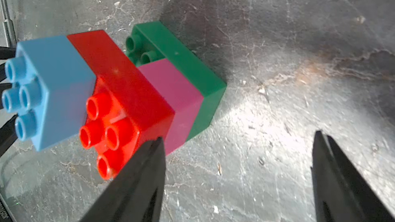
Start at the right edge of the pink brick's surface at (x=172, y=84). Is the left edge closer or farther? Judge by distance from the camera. closer
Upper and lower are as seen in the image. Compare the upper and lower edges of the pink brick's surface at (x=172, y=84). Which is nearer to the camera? lower
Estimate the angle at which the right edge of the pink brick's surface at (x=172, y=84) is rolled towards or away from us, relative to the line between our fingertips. away by 23 deg
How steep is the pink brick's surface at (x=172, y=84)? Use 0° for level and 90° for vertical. 90 deg
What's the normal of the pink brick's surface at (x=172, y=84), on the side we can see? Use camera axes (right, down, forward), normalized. x=0.33, y=-0.67, z=-0.66
